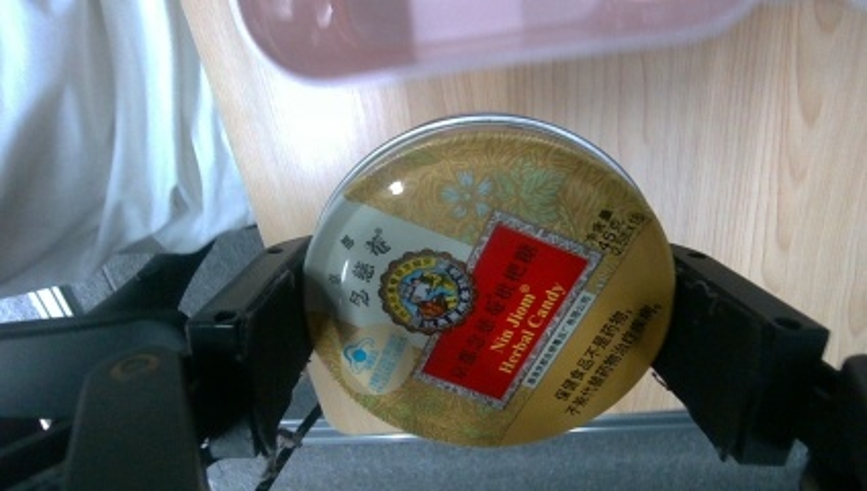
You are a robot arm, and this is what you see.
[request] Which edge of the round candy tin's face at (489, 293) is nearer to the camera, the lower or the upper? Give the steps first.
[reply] Normal (right, down, forward): [-0.05, 0.40, -0.92]
Result: Upper
